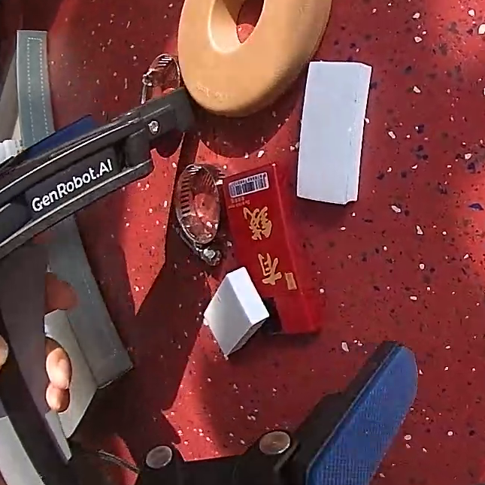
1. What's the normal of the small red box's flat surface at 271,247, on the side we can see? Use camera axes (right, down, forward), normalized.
[-0.67, 0.21, -0.71]
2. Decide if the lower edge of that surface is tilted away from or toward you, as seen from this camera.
Away from me
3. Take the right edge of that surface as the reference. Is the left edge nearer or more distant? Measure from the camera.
More distant
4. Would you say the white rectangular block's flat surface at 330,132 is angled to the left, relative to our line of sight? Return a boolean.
True
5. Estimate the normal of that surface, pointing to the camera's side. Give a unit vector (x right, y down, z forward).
[-0.64, 0.19, -0.75]
